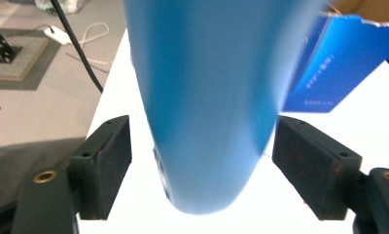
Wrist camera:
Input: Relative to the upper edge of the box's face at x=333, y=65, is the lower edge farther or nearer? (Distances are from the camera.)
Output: farther
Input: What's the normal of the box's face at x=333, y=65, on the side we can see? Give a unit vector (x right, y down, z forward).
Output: (0.03, 0.81, -0.58)
